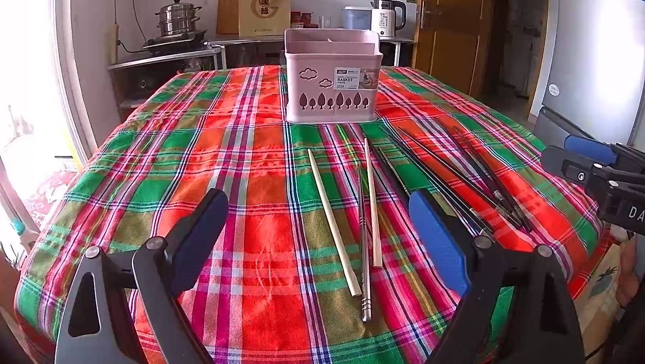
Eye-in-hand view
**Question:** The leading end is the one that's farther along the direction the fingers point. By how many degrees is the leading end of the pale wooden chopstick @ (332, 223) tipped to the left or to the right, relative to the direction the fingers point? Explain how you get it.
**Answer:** Ends: upper (308, 149); lower (357, 296)
Axis, lower to upper (right, down, forward): x=-0.21, y=-0.63, z=0.75
Fingers: x=-0.02, y=-0.49, z=0.87
Result: 11° to the left

